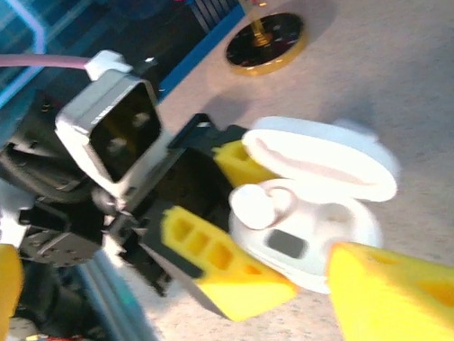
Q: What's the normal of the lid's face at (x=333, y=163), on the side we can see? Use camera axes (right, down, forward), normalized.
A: (-0.48, 0.83, -0.30)
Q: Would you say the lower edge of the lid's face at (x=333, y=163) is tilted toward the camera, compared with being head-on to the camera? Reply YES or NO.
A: NO
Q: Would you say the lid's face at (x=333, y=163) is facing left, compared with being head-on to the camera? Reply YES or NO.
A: YES
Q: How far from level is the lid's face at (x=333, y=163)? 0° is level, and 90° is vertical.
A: 87 deg
